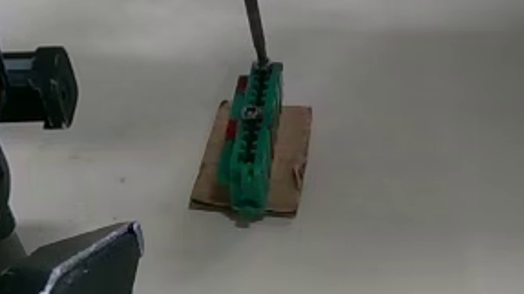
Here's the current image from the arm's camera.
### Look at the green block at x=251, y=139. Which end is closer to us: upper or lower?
lower

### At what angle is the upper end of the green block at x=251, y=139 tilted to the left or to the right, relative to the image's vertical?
right by 9 deg

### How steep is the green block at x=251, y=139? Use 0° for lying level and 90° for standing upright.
4 deg

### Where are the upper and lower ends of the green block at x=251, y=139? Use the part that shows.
x=264, y=61 and x=239, y=217

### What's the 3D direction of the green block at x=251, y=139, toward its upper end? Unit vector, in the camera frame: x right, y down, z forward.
x=0.12, y=-0.76, z=0.64

